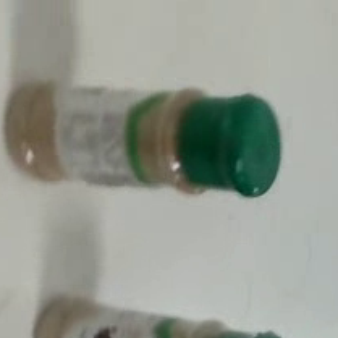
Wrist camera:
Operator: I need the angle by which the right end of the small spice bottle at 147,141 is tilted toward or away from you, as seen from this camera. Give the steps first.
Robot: Ends: right 280,150; left 5,130
Axis, left to right (right, down, forward): [0.84, 0.05, -0.54]
Result: toward by 35 deg
